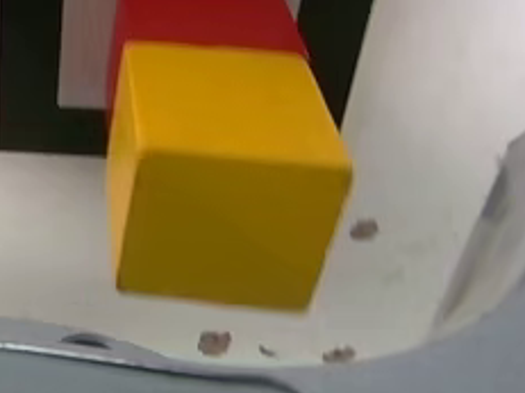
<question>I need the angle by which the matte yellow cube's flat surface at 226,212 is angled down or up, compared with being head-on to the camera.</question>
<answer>Down by 39°.</answer>
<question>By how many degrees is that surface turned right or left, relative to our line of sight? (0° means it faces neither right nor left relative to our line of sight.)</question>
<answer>Right by 11°.</answer>
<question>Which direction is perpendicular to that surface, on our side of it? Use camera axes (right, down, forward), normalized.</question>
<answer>[0.18, 0.61, -0.78]</answer>
